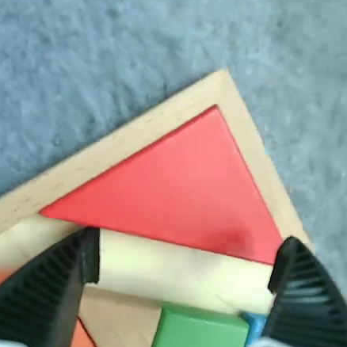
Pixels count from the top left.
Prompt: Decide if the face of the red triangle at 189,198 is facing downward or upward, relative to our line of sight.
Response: down

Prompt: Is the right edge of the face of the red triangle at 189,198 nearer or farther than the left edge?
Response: farther

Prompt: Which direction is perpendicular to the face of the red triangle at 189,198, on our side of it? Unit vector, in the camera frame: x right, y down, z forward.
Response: [0.37, 0.09, -0.93]

